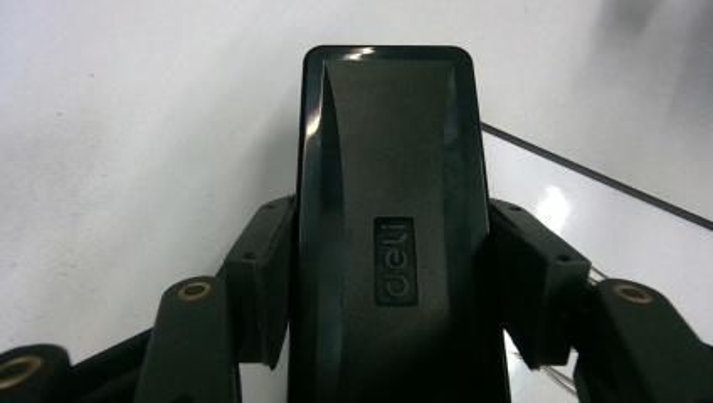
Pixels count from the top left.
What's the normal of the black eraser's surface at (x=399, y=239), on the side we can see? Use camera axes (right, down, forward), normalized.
x=0.01, y=-0.31, z=-0.95
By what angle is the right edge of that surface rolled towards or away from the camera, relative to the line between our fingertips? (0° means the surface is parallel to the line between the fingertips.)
1 degree away from the camera
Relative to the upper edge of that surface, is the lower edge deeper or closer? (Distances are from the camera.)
closer
